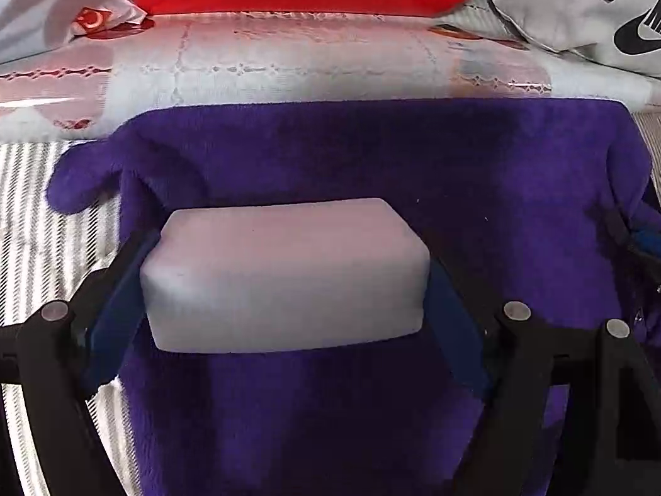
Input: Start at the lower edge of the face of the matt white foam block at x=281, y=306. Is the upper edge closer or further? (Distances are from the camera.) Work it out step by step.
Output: Normal (right, down, forward): [0.15, 0.42, -0.89]
Result: Closer
